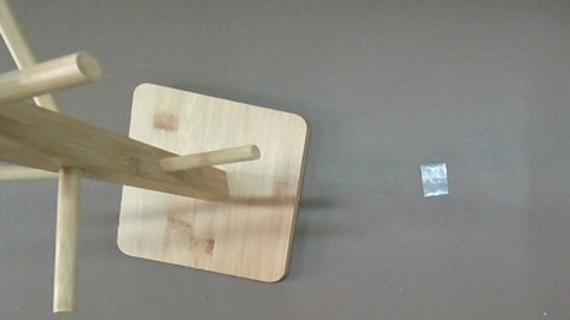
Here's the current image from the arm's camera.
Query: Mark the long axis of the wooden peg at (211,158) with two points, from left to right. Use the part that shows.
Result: (160,166) and (260,151)
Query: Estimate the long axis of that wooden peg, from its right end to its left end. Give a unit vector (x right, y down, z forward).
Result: (-0.83, 0.15, 0.53)
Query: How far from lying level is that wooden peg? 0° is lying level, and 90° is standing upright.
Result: 19°
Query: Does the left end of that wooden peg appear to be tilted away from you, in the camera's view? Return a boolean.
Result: true
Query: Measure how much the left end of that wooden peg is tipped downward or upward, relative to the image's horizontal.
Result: 8° down
